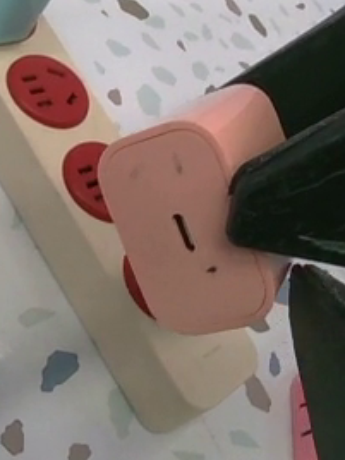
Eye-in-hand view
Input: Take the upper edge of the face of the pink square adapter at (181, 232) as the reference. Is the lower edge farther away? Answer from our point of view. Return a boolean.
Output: True
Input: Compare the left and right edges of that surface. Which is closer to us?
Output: The right edge.
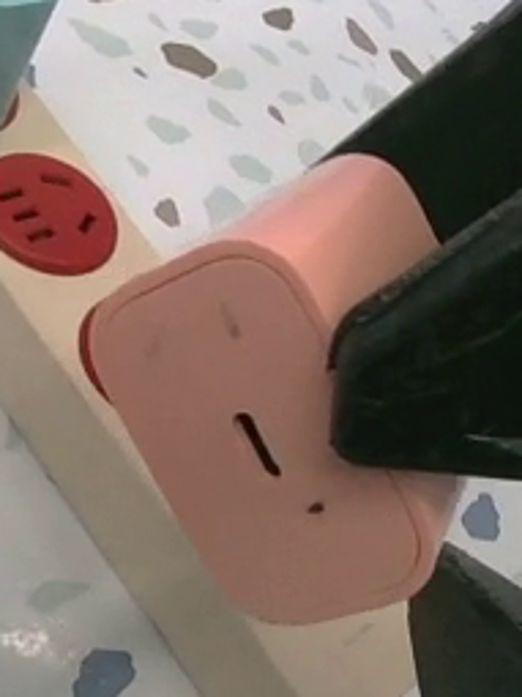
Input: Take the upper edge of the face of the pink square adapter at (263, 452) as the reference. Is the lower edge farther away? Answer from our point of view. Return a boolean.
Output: True
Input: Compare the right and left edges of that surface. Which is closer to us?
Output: The right edge.
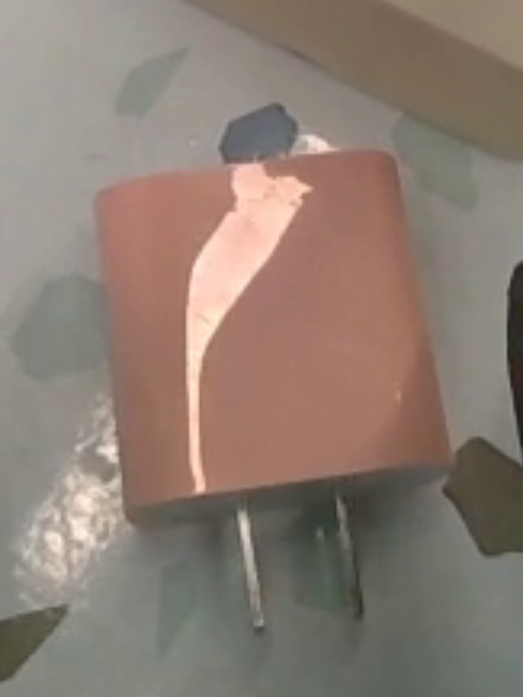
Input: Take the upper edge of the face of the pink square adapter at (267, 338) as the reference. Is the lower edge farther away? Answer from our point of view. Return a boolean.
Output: False
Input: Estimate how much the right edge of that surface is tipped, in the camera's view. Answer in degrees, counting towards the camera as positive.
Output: 0
